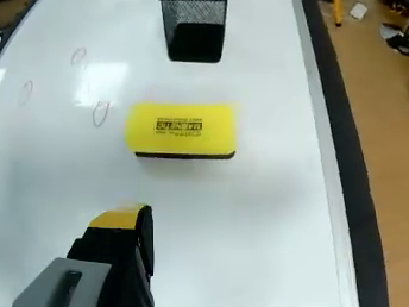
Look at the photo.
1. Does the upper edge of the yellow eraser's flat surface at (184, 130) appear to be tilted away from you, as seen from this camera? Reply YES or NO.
YES
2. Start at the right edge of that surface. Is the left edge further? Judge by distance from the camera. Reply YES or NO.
YES
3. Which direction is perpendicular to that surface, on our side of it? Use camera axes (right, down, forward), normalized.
[-0.10, -0.34, -0.93]
